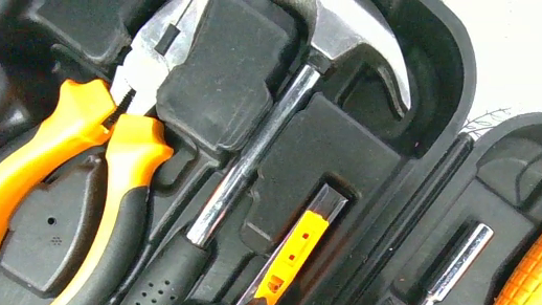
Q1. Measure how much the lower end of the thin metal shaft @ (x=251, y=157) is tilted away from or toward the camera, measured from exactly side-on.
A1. 4° away.

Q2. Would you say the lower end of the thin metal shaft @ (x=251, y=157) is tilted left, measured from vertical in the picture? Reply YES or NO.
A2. YES

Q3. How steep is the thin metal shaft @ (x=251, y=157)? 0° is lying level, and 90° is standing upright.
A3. 0°.

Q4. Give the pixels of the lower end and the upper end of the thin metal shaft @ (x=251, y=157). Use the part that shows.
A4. (x=193, y=243) and (x=313, y=67)

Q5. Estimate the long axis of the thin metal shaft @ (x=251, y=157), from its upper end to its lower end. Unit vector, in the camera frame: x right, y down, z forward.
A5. [-0.58, 0.81, 0.03]

